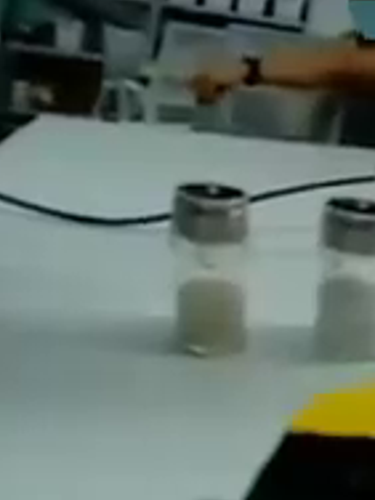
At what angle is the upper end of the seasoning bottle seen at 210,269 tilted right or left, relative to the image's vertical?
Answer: Right by 1°
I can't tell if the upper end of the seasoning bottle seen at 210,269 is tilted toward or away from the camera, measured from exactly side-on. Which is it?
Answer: Toward
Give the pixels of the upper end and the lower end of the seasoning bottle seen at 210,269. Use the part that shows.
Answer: 214,184 and 211,355
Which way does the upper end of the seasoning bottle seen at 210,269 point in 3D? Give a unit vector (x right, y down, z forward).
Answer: [0.05, -0.94, -0.35]
